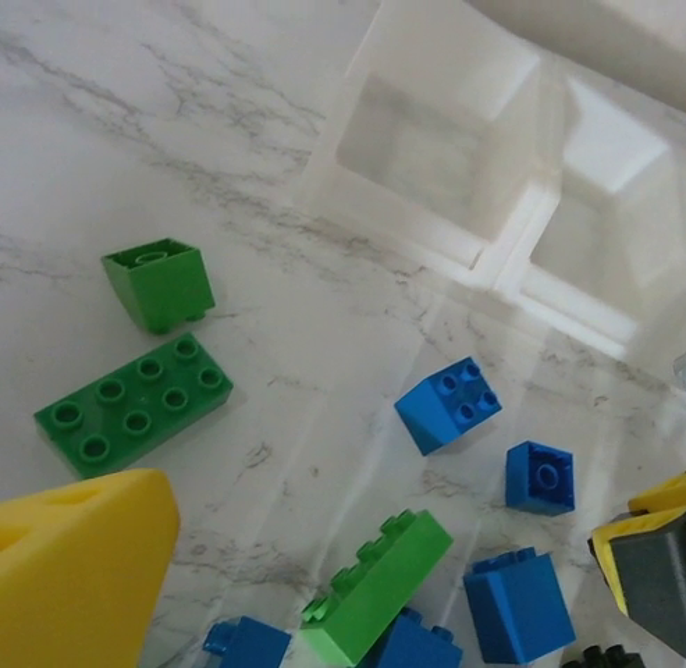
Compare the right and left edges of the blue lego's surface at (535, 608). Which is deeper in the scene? Right
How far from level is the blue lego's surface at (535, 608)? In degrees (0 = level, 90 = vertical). 1 degree
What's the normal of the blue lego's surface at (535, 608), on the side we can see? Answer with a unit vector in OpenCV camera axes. x=0.31, y=-0.45, z=-0.84
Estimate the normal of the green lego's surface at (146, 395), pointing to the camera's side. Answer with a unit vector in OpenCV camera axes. x=0.34, y=-0.44, z=-0.83
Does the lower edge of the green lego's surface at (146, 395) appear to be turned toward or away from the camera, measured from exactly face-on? Toward
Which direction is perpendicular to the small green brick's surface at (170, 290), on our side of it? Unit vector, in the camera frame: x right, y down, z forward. x=0.62, y=0.30, z=-0.73
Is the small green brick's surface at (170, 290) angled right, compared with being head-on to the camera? Yes
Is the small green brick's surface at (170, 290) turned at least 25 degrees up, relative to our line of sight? No
